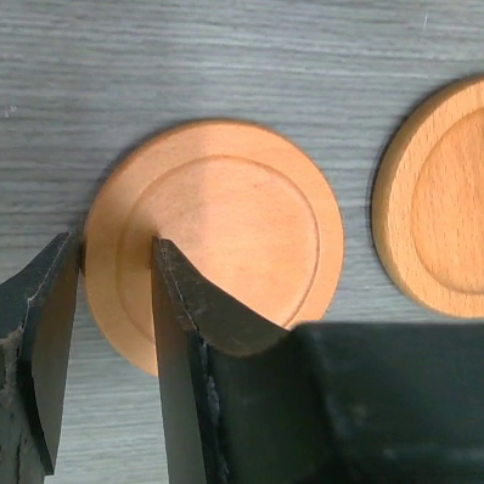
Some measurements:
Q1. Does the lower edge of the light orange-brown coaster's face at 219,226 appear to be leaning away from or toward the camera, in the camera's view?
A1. Away

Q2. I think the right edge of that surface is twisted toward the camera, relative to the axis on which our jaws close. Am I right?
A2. Nope

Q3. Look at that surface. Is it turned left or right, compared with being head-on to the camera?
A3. Right

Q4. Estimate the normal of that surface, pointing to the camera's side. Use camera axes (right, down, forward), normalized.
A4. [0.38, 0.27, -0.88]

